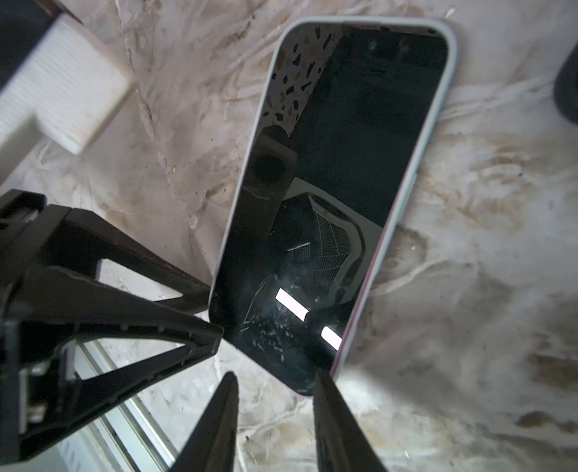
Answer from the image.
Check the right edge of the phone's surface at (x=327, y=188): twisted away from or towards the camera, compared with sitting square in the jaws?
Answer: Towards the camera.
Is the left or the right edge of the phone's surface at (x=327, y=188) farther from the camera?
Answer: The left edge.
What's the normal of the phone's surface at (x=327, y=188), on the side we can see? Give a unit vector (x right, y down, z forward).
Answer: (-0.40, 0.04, -0.91)
